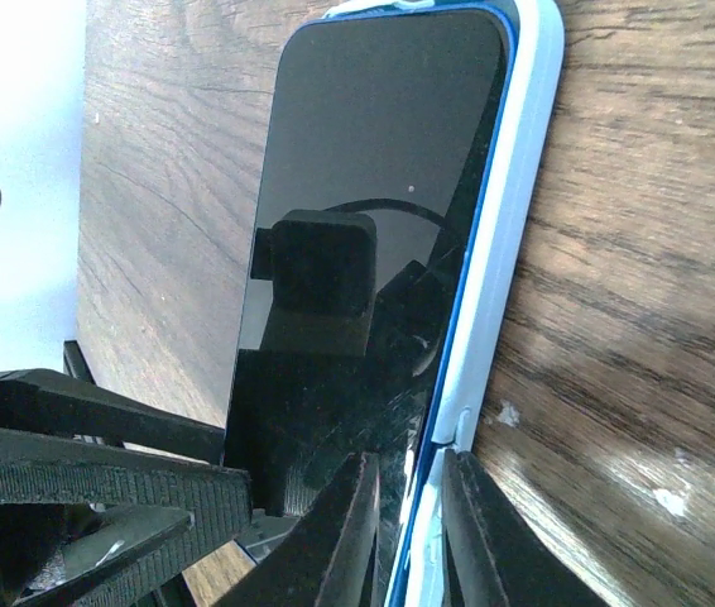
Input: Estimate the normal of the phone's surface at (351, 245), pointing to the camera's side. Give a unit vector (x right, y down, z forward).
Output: x=-0.71, y=0.03, z=-0.71
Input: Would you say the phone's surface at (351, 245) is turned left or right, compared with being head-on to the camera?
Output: Left
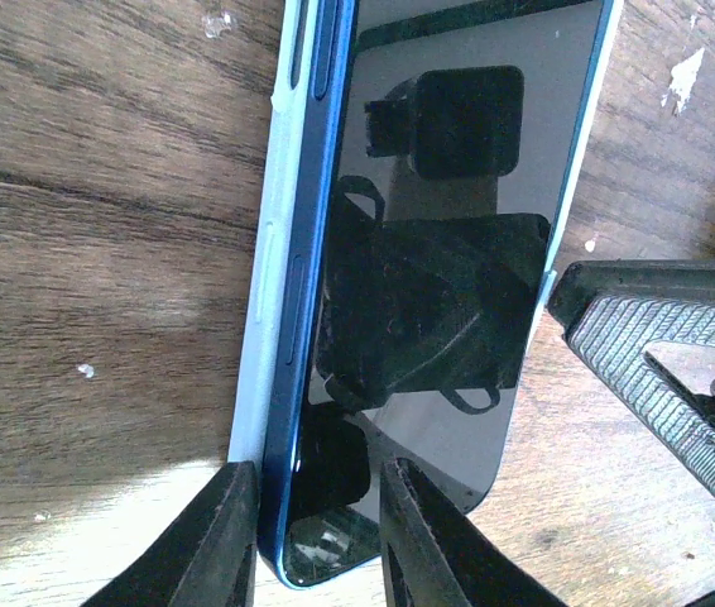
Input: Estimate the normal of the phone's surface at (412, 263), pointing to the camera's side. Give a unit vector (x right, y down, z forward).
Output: x=0.61, y=0.23, z=-0.76
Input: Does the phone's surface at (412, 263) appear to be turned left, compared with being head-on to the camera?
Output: No
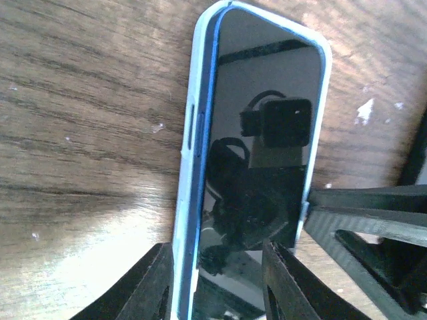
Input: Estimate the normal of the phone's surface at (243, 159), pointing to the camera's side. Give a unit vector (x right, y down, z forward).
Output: x=0.44, y=0.20, z=-0.88
